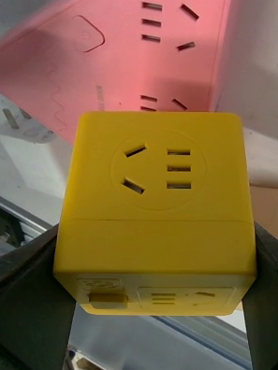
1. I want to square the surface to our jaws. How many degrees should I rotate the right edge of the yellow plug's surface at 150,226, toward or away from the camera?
turn it toward the camera by 1 degree
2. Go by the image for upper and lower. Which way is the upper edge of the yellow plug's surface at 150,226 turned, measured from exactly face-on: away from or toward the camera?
away
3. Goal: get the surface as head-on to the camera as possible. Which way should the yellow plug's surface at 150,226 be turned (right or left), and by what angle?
turn it right by 3 degrees
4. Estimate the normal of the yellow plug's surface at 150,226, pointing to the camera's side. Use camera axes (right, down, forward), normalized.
(-0.07, -0.50, -0.87)
